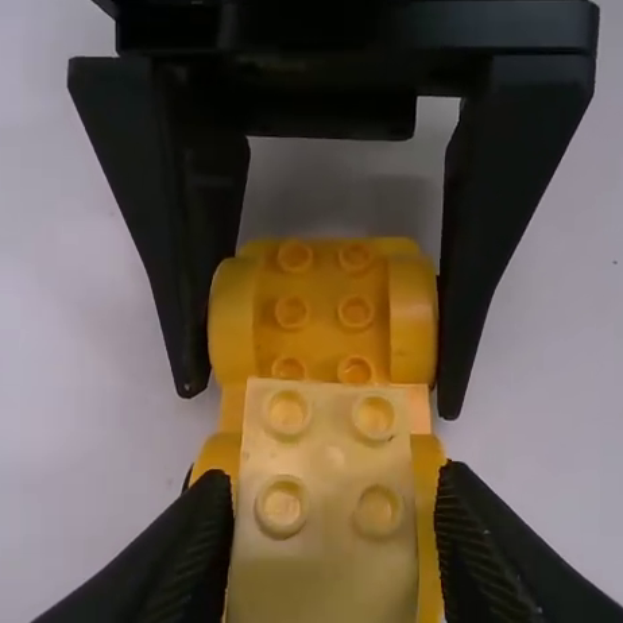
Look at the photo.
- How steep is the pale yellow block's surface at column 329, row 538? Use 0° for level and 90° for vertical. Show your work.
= Normal (right, down, forward): (-0.02, -0.55, -0.84)
Up: (-0.06, -0.40, -0.92)
Result: 10 degrees
